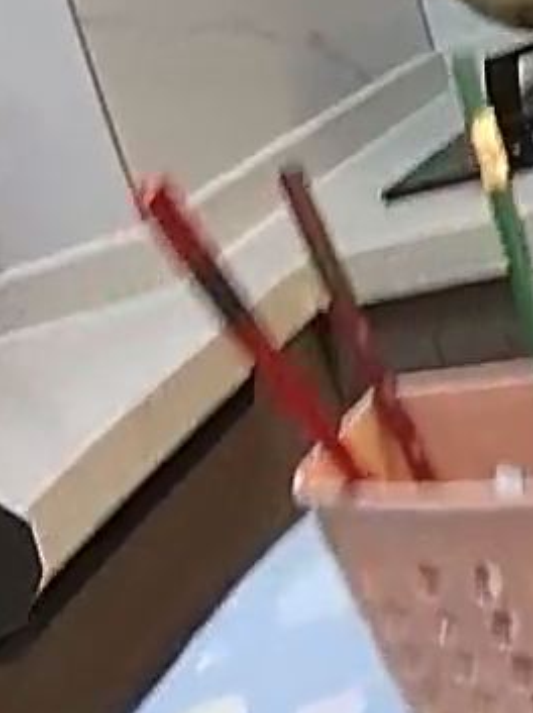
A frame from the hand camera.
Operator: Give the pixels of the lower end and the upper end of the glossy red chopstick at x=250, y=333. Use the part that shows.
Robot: x=361, y=484 and x=145, y=180
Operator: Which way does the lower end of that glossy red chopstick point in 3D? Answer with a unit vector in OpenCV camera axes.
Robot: x=0.51, y=0.67, z=0.54
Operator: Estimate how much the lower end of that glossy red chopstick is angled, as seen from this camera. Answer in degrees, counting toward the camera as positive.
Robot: -32
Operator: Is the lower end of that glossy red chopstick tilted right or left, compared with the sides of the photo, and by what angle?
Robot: right by 35 deg
